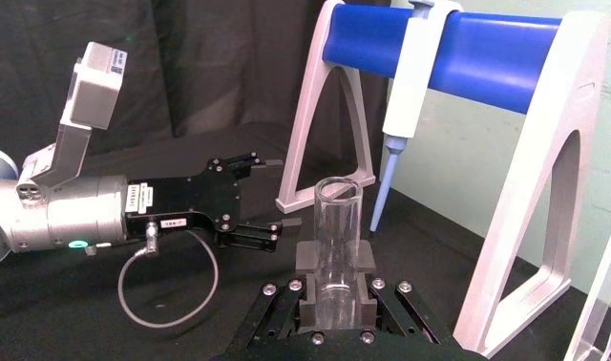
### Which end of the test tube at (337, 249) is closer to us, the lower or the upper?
Upper.

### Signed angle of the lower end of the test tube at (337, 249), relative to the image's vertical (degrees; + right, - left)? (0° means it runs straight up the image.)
-1

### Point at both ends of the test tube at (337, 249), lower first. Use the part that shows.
(335, 329) and (338, 177)

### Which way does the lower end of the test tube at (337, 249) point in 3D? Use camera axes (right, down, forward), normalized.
(0.01, 0.93, 0.37)

